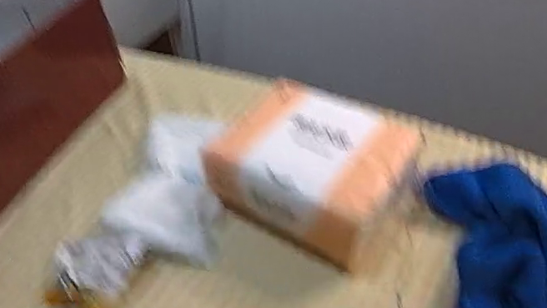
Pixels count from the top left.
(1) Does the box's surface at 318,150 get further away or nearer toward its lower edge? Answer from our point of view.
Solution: nearer
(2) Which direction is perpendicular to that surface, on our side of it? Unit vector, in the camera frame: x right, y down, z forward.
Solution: x=-0.05, y=-0.72, z=-0.70
